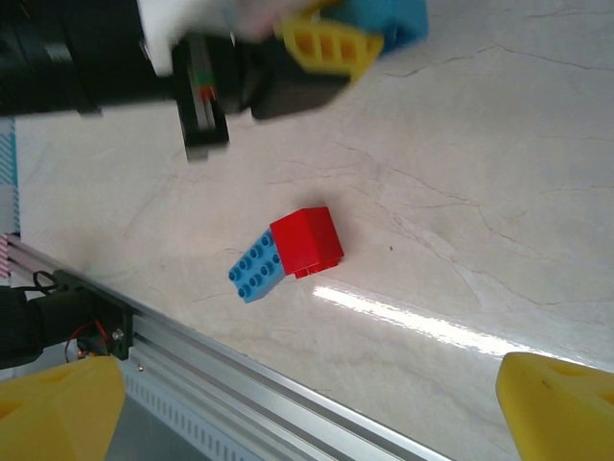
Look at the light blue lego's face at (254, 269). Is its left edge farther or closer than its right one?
farther
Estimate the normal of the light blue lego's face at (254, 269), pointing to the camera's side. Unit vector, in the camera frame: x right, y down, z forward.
x=-0.59, y=0.09, z=-0.81
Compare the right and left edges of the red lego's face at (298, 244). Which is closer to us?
the right edge
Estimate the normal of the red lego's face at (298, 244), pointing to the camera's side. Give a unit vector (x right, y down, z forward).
x=-0.57, y=0.10, z=-0.81
